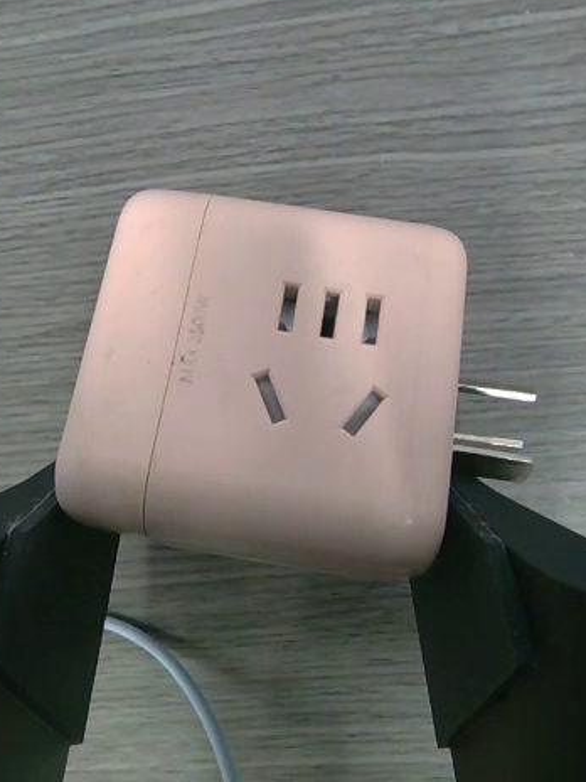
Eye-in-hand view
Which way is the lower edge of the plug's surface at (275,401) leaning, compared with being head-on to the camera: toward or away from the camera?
Toward.
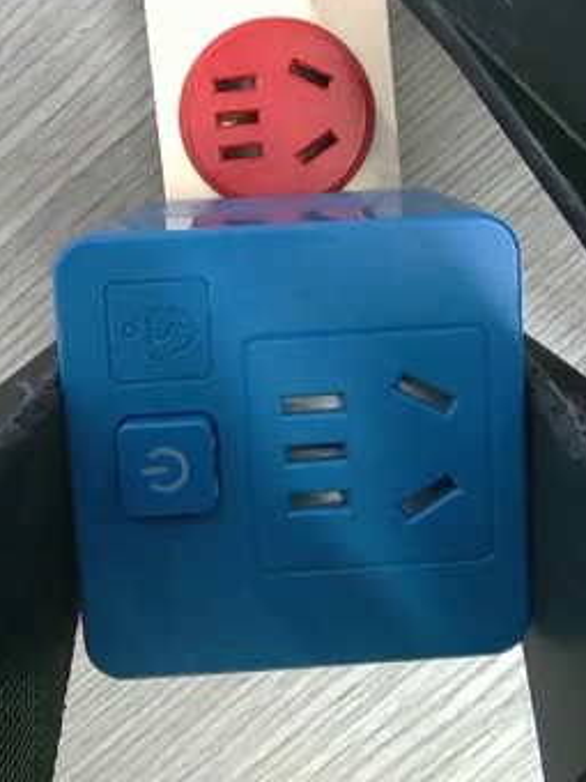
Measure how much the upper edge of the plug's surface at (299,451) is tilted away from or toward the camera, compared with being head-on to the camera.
19° toward.
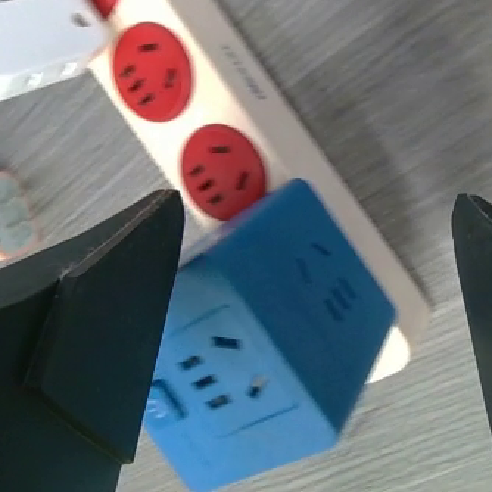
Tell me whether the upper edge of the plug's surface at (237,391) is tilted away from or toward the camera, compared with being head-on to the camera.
Toward.
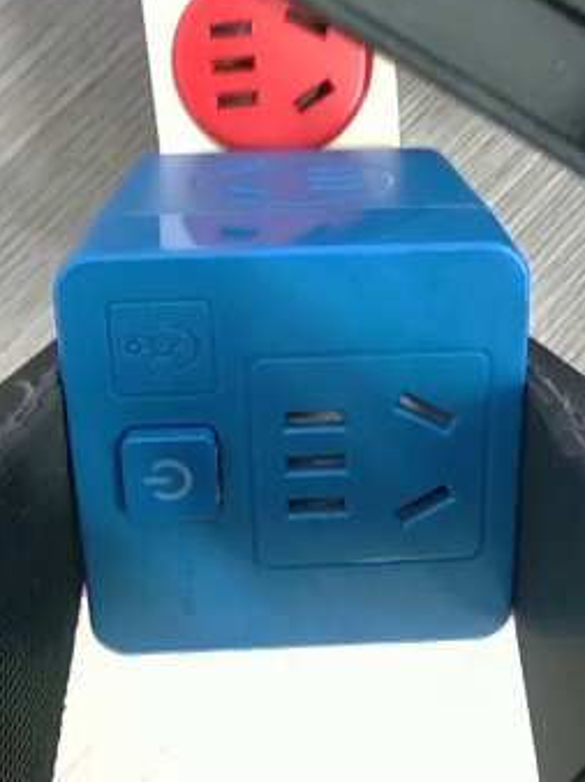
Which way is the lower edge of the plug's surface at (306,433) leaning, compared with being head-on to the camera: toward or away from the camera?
Away.
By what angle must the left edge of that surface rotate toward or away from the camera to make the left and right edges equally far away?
Turn it 2° away from the camera.
